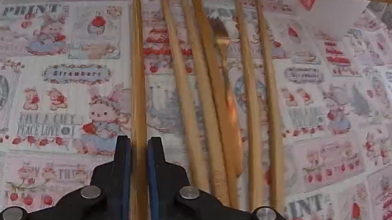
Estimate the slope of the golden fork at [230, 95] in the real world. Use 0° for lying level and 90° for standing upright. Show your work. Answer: Ends: lower [239, 176]; upper [215, 16]
Axis, upper to lower (right, down, forward): [0.07, 0.90, -0.43]
Up: [0.25, -0.47, -0.85]
Result: 2°
